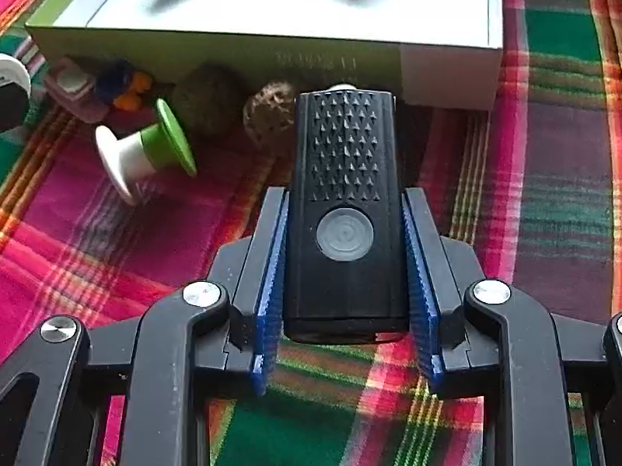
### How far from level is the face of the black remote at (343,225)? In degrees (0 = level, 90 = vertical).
5 degrees.

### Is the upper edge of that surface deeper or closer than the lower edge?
Deeper.

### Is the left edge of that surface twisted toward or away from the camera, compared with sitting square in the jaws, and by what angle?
Away by 6 degrees.

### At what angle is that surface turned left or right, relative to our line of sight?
Left by 6 degrees.

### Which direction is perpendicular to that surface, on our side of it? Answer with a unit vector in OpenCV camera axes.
(-0.15, -0.34, -0.93)

